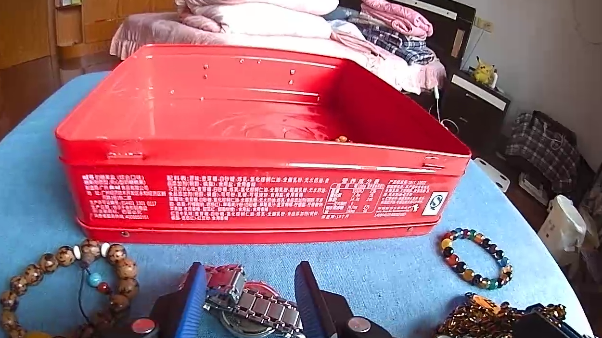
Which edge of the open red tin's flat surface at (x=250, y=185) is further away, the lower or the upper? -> Lower
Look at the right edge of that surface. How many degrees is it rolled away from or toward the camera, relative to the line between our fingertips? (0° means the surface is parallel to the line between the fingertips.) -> Away by 6 degrees
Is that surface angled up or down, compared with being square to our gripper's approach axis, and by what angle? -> Down by 24 degrees
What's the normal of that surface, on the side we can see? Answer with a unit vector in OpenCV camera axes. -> (0.24, 0.56, -0.79)
